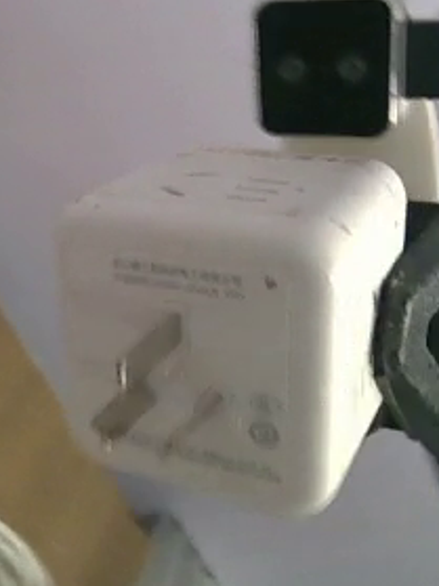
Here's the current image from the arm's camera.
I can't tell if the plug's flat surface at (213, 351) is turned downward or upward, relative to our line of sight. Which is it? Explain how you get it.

Normal (right, down, forward): x=-0.31, y=0.30, z=-0.90
Result: Down.

